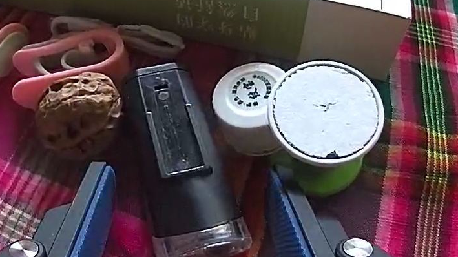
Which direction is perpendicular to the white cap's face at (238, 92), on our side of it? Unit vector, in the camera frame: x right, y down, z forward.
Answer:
(-0.10, -0.51, -0.85)
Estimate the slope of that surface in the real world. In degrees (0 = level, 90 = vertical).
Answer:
5 degrees
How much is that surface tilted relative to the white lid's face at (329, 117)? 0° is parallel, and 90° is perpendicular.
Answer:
3 degrees
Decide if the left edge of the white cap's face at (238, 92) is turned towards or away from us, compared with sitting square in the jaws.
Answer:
Away
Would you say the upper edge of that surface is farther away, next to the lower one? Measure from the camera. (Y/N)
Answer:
Y
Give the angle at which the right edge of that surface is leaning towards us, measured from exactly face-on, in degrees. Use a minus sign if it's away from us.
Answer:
6
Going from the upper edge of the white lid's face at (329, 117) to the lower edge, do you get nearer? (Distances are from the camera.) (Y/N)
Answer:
Y
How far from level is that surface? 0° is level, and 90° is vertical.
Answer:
5 degrees
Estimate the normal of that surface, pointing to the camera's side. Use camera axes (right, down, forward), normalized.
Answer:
(-0.07, -0.47, -0.88)
